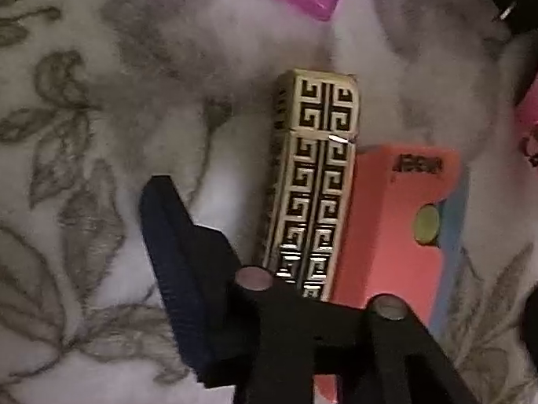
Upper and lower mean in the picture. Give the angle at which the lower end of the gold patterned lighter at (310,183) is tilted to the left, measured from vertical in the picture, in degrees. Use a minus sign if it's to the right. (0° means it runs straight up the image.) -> 6
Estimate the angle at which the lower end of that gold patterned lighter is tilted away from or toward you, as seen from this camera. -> 1° away
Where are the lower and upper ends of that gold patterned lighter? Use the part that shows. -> (293,295) and (316,69)
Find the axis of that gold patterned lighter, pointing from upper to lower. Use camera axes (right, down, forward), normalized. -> (-0.10, 0.99, 0.06)
